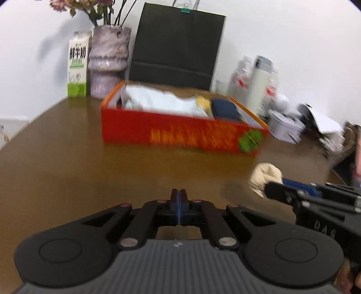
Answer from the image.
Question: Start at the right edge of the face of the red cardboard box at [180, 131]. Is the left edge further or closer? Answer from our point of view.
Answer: closer

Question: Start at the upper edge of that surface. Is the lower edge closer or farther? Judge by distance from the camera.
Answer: farther

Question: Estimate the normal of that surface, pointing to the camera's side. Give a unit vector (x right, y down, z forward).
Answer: (0.13, 0.59, -0.79)

